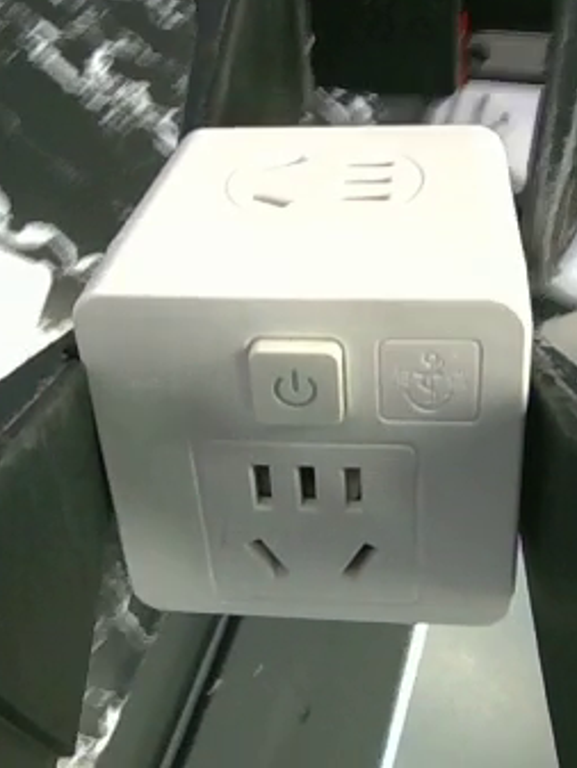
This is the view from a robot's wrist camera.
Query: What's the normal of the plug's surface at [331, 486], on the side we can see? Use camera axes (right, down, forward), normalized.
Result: (-0.13, 0.57, -0.81)
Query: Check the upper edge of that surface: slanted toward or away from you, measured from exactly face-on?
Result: Toward
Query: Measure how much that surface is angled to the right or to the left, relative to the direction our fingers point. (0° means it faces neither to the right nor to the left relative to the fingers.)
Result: Left by 6°
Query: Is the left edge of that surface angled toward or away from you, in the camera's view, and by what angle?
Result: Away by 7°
